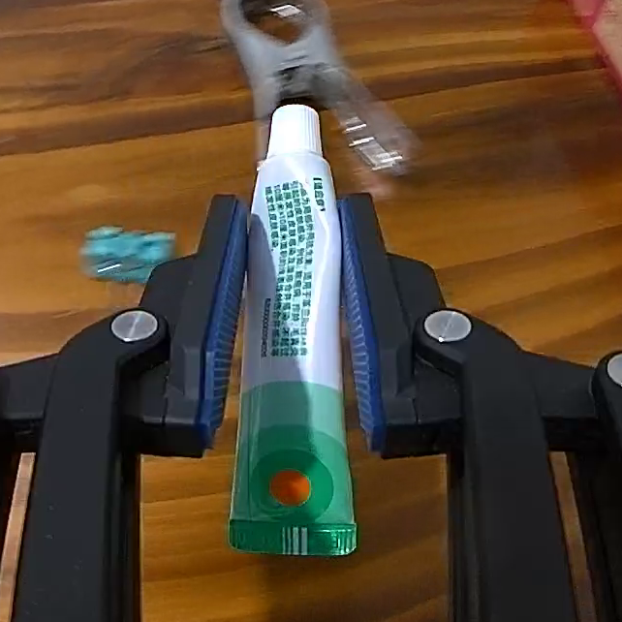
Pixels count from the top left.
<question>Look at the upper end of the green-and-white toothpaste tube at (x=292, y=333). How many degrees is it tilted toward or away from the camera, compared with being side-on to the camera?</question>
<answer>28° away from the camera</answer>
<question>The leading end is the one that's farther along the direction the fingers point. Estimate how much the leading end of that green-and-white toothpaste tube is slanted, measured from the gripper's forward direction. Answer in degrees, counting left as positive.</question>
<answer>-1</answer>
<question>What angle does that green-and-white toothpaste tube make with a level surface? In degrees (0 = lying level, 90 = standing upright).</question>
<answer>5°</answer>
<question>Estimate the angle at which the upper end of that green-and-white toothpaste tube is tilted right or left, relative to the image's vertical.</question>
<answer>1° right</answer>
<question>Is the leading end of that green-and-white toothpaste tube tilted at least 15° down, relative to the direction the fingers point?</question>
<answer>no</answer>
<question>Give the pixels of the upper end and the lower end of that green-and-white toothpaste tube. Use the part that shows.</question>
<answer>(x=295, y=105) and (x=288, y=556)</answer>
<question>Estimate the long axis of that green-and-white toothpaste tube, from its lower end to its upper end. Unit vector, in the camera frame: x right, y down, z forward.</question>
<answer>x=0.00, y=-0.90, z=0.44</answer>
